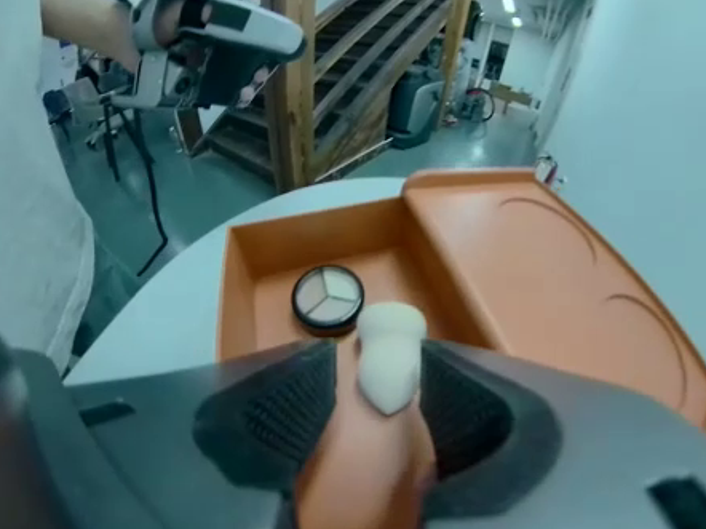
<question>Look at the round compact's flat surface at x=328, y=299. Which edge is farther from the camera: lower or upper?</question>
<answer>Upper.</answer>
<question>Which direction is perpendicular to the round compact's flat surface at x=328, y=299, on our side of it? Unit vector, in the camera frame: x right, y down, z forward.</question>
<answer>(-0.05, -0.63, -0.78)</answer>
